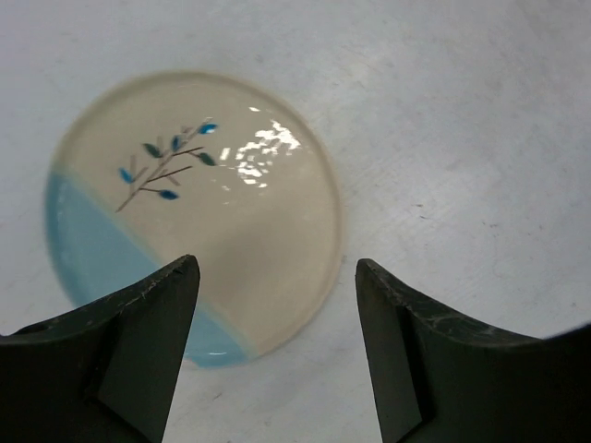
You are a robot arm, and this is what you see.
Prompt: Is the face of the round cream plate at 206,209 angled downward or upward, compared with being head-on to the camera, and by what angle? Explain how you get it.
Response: Normal (right, down, forward): x=0.02, y=0.12, z=-0.99
Result: downward by 5 deg

